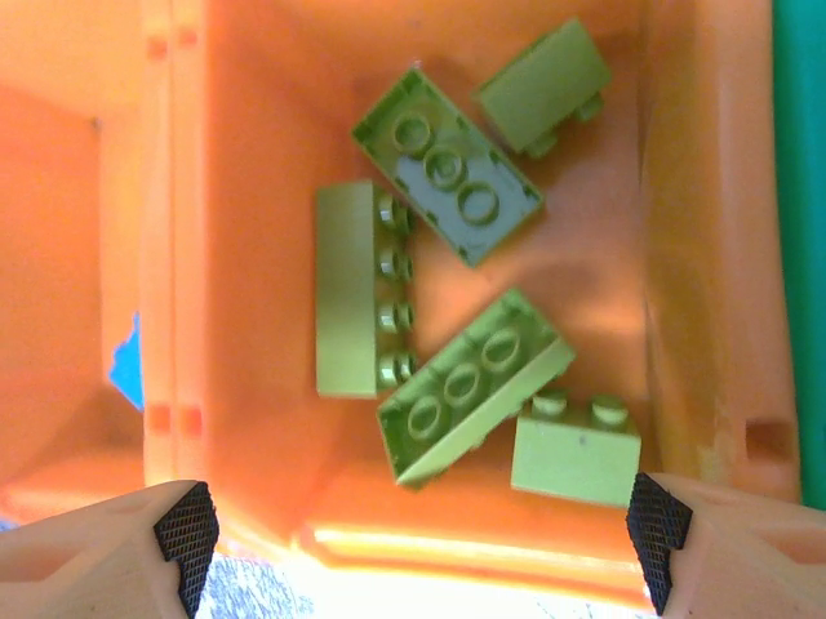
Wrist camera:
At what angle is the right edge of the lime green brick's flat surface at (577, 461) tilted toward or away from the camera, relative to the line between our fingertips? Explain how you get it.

Normal (right, down, forward): x=-0.32, y=-0.02, z=-0.95
Line between the fingertips: x=1.00, y=-0.02, z=-0.01
Result: Toward the camera by 18 degrees.

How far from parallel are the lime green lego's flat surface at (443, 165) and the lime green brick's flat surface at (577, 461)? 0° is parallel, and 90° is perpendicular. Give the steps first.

Normal (right, down, forward): x=-0.29, y=0.02, z=-0.96
Other normal: x=-0.32, y=-0.02, z=-0.95
Result: 3 degrees.

